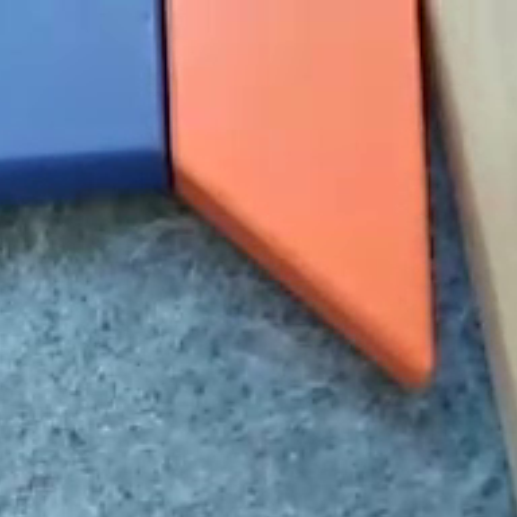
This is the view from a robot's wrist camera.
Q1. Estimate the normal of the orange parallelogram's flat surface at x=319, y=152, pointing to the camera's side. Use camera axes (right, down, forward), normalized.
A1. (0.02, -0.34, -0.94)

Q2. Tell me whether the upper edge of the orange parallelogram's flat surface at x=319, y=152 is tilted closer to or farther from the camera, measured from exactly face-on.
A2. Farther.

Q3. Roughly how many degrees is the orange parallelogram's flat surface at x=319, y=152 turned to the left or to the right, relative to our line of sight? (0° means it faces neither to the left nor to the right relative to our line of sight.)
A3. 3 degrees right.

